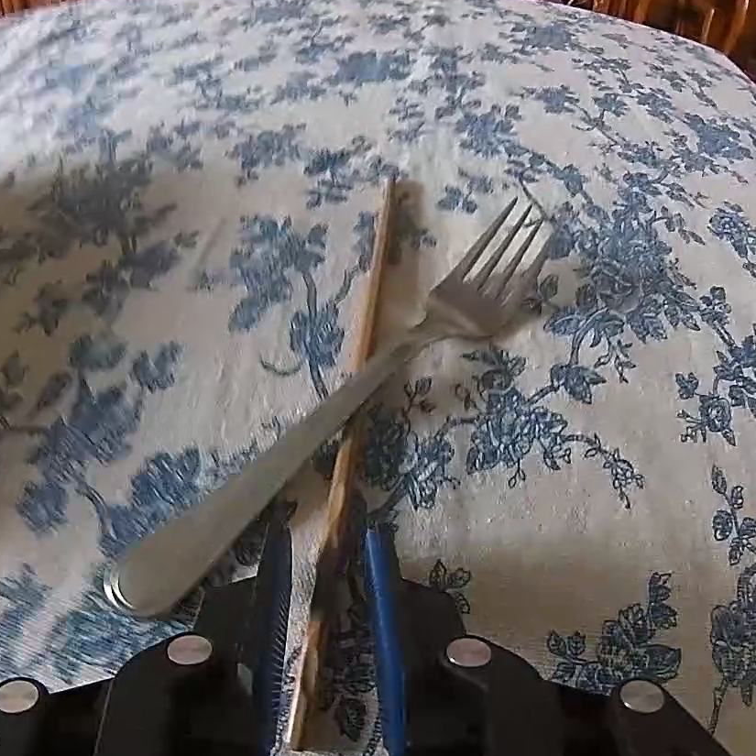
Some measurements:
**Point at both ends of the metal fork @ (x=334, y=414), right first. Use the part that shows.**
(x=550, y=221) and (x=116, y=606)

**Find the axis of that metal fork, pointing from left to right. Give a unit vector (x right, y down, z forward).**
[0.64, -0.57, 0.51]

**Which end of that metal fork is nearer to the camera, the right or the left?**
the left end

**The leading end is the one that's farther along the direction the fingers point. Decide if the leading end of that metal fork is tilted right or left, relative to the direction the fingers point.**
right

